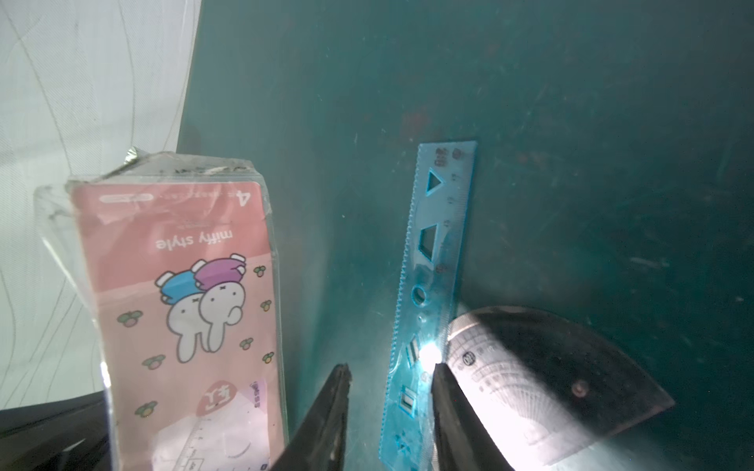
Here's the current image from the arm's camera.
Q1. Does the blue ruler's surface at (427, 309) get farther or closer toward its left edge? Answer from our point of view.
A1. Farther.

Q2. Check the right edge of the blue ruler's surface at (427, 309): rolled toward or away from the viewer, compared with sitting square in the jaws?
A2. Toward.

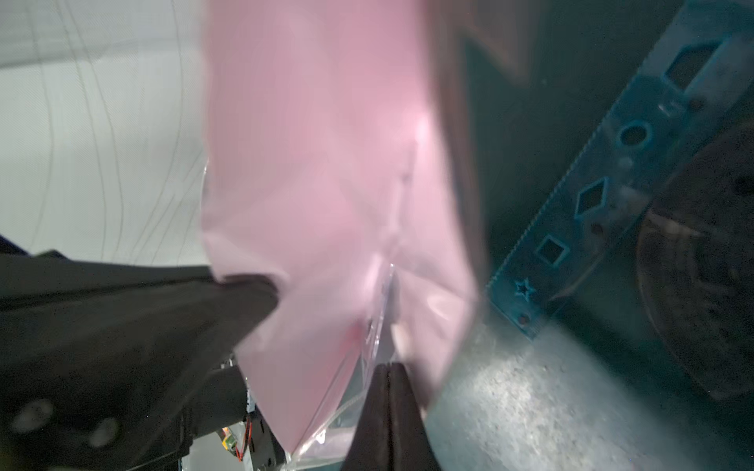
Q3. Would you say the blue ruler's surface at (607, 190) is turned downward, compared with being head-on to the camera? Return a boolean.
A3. False

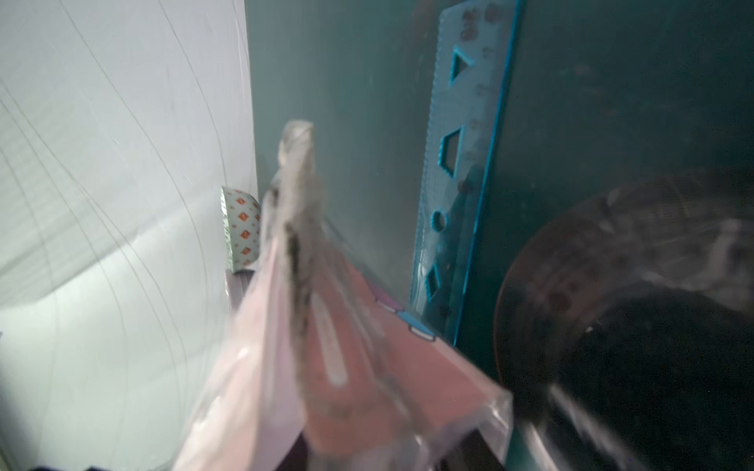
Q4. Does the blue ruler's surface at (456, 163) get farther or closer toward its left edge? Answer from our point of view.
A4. Farther.

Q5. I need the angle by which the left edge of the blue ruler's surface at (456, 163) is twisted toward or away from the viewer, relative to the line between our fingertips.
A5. Away by 55 deg.

